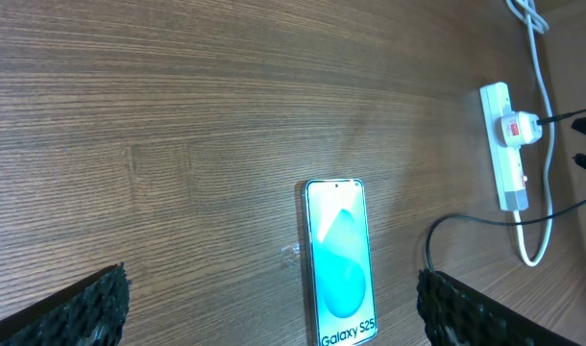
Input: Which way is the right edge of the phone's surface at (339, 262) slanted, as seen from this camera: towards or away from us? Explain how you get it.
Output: Normal (right, down, forward): (0.56, -0.14, -0.82)
Result: Away.
